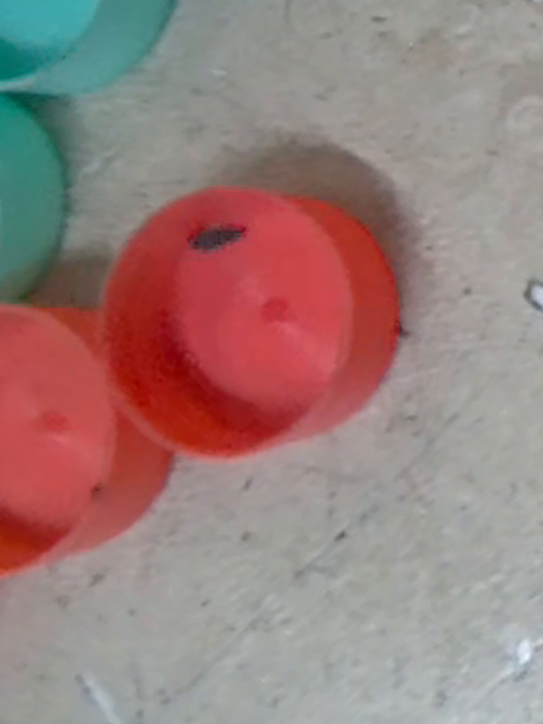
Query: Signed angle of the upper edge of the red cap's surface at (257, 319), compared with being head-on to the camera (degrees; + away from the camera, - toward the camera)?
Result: -6
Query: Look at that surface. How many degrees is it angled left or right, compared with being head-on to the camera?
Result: left by 41 degrees
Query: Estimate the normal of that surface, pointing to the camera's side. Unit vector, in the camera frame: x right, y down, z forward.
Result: x=-0.64, y=0.10, z=-0.76
